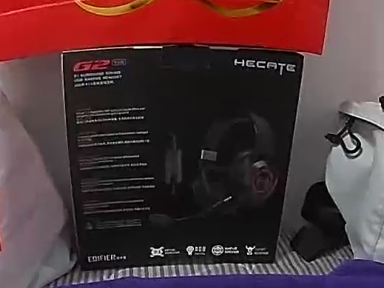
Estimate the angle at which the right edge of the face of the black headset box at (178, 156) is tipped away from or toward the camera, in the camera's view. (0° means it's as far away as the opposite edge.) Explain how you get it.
Normal (right, down, forward): (0.11, 0.27, -0.96)
Result: away by 5°
